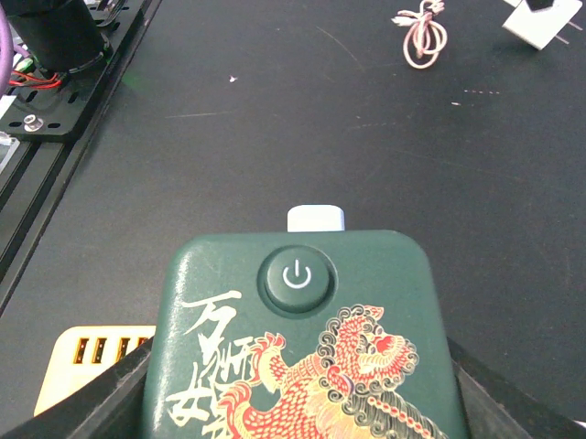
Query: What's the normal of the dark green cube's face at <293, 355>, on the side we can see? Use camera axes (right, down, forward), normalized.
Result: x=0.01, y=-0.49, z=-0.87
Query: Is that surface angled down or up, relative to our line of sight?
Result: Up
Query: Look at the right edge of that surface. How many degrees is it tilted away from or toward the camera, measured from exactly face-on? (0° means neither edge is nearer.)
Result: 1 deg away
